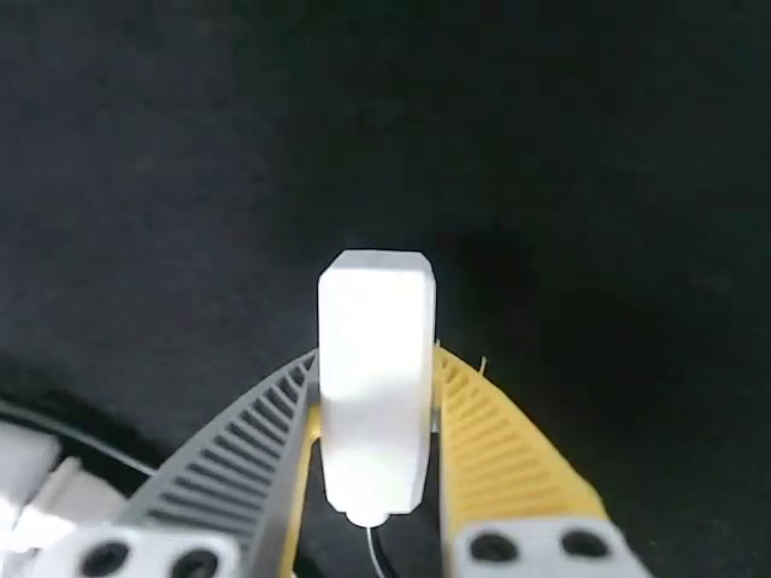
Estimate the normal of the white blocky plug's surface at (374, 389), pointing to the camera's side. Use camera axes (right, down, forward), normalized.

[-0.04, 0.24, -0.97]

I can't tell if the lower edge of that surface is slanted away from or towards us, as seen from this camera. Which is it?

Away.

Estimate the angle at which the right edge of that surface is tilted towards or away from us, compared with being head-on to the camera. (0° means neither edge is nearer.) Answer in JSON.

{"direction": "towards", "degrees": 4}

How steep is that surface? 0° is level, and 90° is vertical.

4°.

